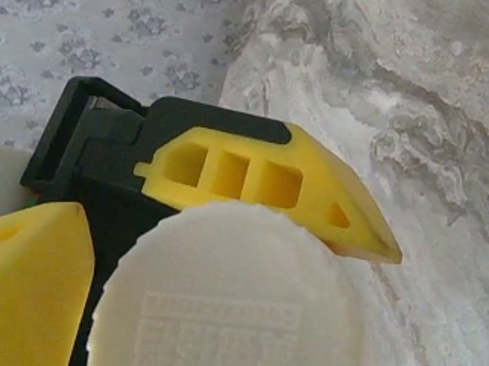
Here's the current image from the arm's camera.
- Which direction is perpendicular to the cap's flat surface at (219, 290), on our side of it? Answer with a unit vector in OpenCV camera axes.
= [-0.19, -0.18, -0.96]
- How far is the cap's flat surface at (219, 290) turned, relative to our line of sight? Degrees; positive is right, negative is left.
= -13
